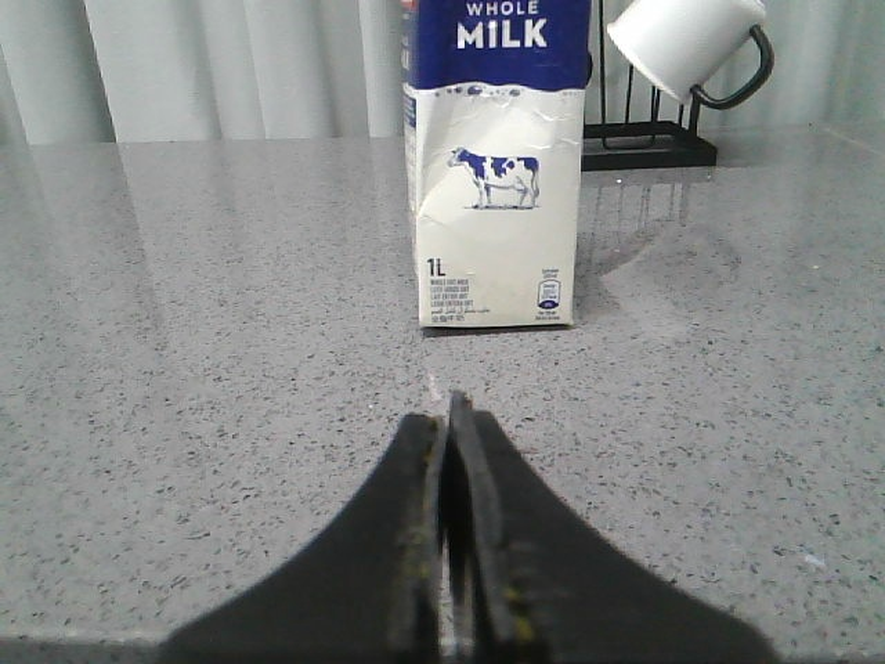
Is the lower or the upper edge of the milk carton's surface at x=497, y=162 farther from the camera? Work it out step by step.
Normal (right, down, forward): [-0.01, 0.43, -0.90]
Result: Lower
